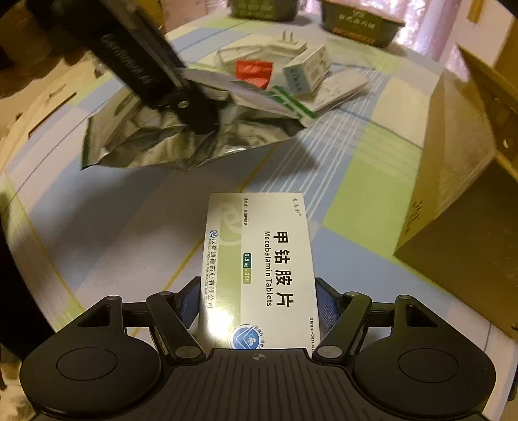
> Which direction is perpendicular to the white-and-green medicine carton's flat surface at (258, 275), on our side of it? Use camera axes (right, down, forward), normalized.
(0.01, -0.58, -0.81)
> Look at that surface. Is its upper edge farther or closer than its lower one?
Farther.
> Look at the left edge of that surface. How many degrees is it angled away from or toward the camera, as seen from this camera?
Toward by 1 degree.
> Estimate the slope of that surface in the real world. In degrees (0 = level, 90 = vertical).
7 degrees.
